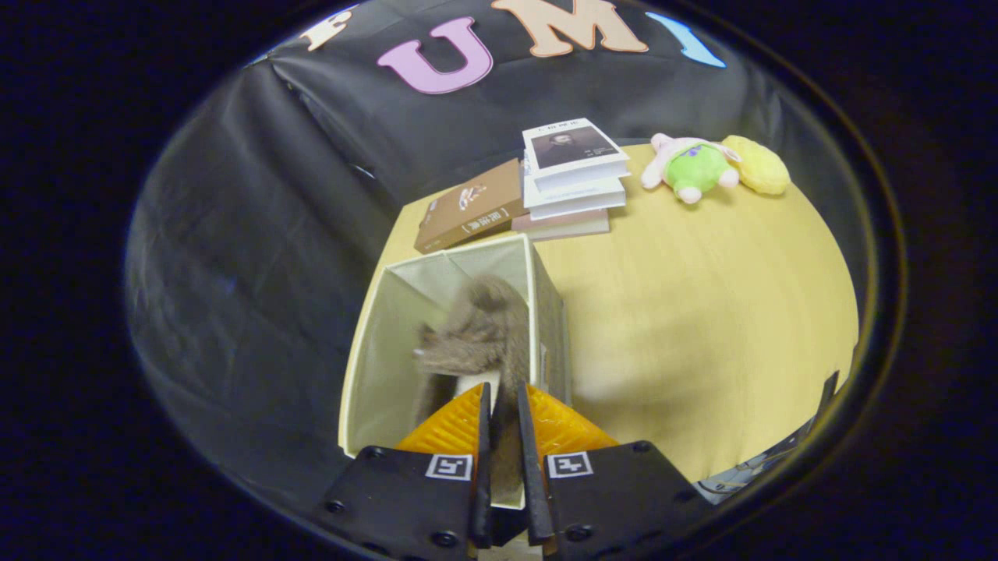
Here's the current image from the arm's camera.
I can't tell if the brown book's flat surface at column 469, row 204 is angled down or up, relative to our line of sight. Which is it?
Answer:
Up
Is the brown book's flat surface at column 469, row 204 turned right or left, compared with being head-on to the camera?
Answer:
Left
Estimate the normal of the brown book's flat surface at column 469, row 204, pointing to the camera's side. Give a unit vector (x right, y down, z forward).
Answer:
x=-0.56, y=-0.44, z=-0.70
